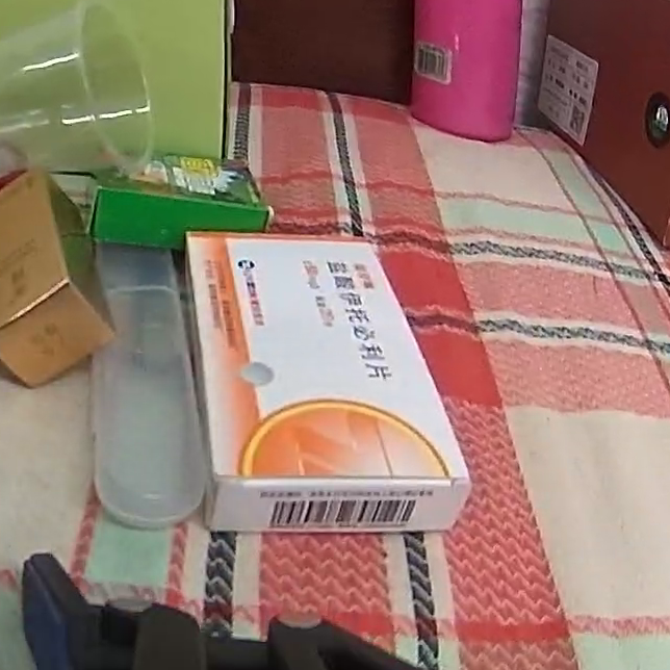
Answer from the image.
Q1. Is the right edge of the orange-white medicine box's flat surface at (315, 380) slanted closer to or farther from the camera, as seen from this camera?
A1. farther from the camera

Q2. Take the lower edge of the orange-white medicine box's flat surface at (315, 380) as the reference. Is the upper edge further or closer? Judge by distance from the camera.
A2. further

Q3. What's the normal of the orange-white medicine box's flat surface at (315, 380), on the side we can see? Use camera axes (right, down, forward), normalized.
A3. (0.17, -0.80, -0.57)

